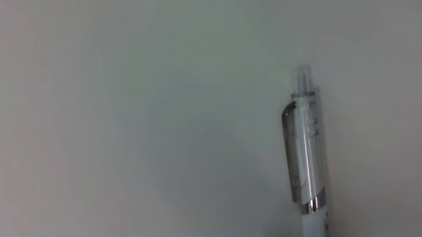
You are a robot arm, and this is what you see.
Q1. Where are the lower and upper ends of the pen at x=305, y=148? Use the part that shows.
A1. x=312, y=236 and x=298, y=66

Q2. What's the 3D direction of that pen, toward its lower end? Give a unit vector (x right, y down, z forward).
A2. (0.05, 1.00, 0.00)

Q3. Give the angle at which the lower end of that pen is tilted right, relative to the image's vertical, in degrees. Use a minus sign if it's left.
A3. 4

